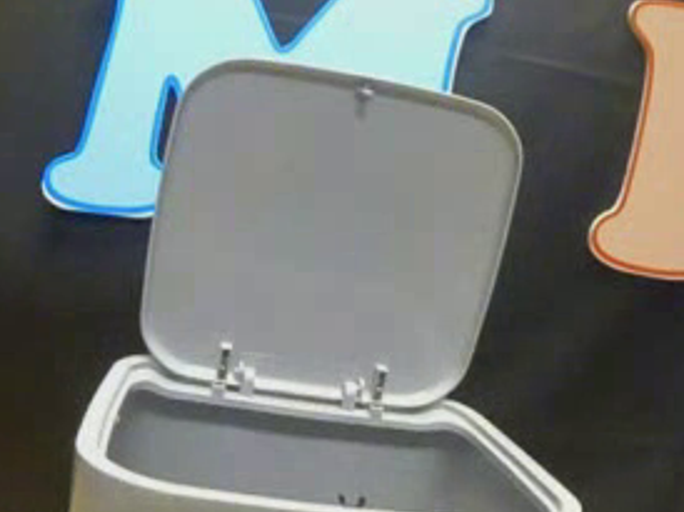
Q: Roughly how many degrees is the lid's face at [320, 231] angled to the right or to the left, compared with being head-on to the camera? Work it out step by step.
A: Normal (right, down, forward): x=0.13, y=0.20, z=-0.97
Result: 6 degrees to the right
